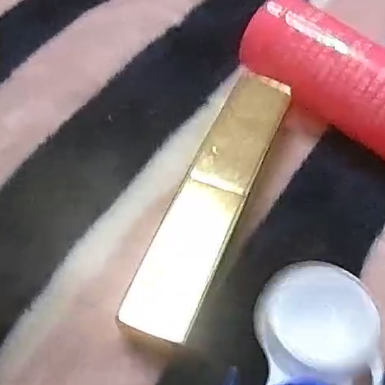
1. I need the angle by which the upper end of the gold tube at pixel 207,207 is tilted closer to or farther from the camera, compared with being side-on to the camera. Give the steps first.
Ends: upper 273,79; lower 147,337
Axis, lower to upper (right, down, forward): x=0.40, y=-0.77, z=0.49
Result: 31° farther.
